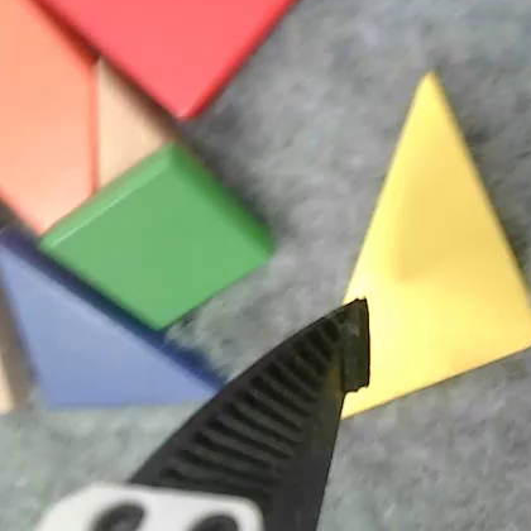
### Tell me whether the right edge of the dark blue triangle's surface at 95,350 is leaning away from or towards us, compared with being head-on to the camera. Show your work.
Normal (right, down, forward): x=-0.21, y=0.41, z=-0.88
Result: Towards us

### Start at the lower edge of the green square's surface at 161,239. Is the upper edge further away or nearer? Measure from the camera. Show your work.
Normal (right, down, forward): x=-0.07, y=0.56, z=-0.83
Result: Nearer

